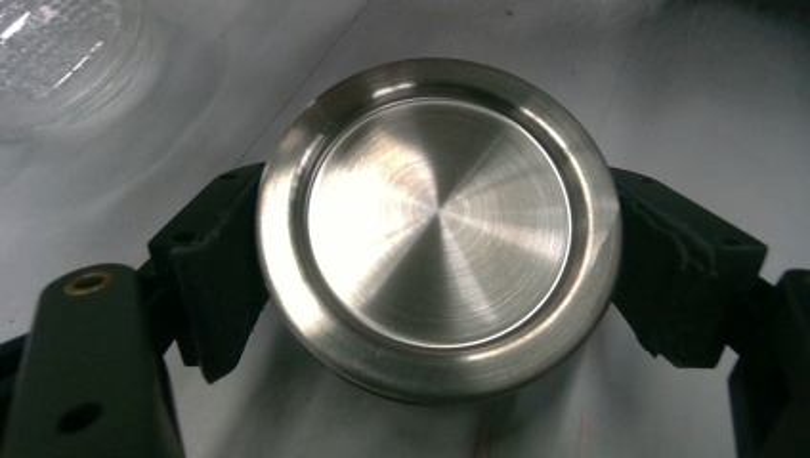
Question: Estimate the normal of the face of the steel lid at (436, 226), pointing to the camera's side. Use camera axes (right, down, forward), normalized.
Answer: x=0.00, y=-0.27, z=-0.96

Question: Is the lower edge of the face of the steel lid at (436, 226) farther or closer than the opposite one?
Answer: closer

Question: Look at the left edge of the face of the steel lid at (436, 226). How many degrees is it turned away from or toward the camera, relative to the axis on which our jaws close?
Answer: 0°

